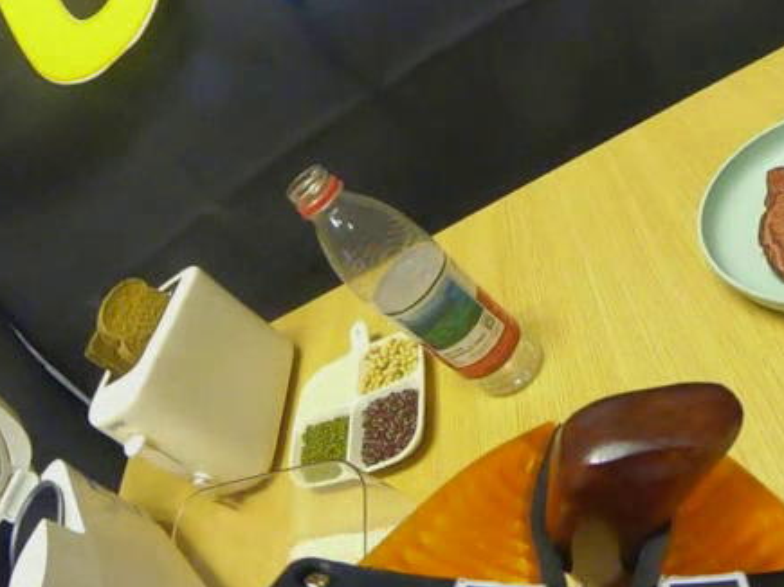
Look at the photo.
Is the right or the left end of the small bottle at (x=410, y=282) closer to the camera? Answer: Left
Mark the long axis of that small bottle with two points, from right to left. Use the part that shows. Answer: (x=531, y=380) and (x=298, y=177)
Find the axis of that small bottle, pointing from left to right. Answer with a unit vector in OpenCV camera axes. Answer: x=0.68, y=0.65, z=0.35
